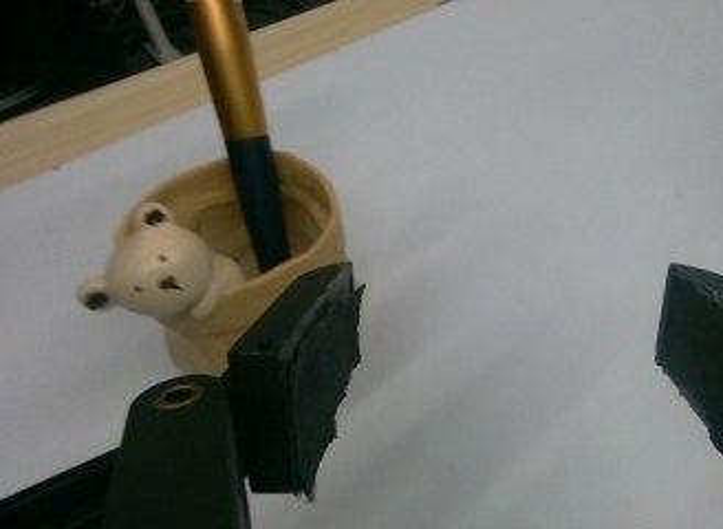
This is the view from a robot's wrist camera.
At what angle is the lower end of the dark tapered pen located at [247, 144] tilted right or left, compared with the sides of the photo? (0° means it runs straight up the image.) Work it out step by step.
Ends: lower [275, 268]; upper [214, 0]
Result: Right by 13 degrees.

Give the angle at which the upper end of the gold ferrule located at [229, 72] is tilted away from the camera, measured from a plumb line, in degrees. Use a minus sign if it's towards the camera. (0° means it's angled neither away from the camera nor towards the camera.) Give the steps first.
Ends: upper [212, 0]; lower [245, 138]
Axis, lower to upper (right, down, forward): (-0.16, -0.94, -0.31)
Up: (-0.12, -0.56, -0.82)
Result: 36

